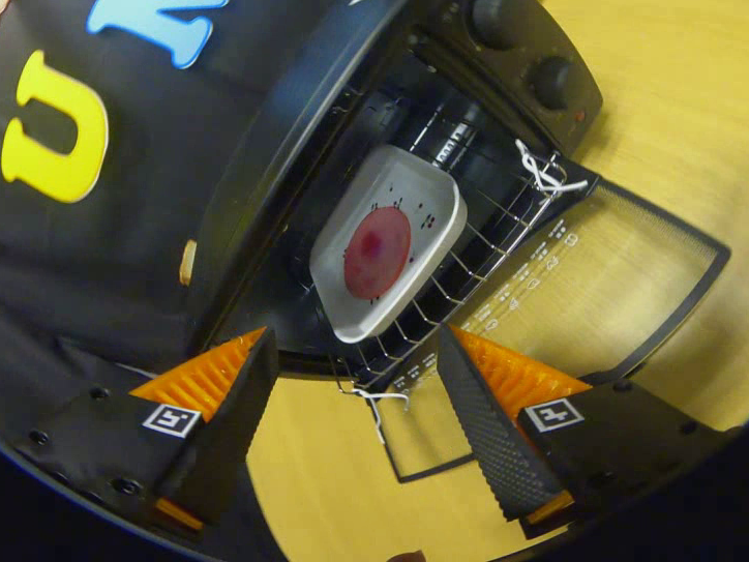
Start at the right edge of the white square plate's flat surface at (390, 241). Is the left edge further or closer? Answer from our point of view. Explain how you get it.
Normal (right, down, forward): x=-0.79, y=-0.22, z=-0.57
Result: further
